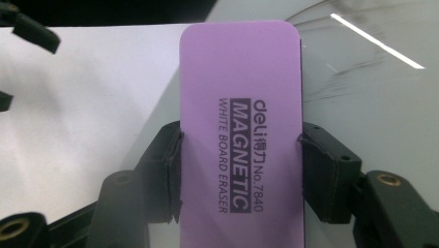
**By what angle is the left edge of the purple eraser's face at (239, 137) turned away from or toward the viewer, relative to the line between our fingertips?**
6° away from the viewer

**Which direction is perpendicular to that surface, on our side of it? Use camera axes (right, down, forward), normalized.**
[-0.09, -0.02, -1.00]

